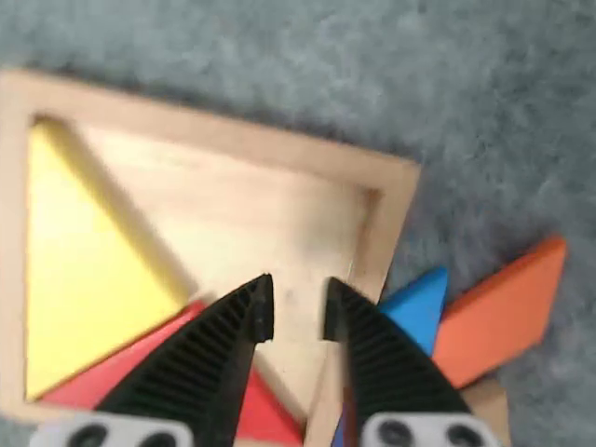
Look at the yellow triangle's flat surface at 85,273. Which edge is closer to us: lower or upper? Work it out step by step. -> Normal (right, down, forward): [0.00, 0.28, -0.96]
Result: the upper edge
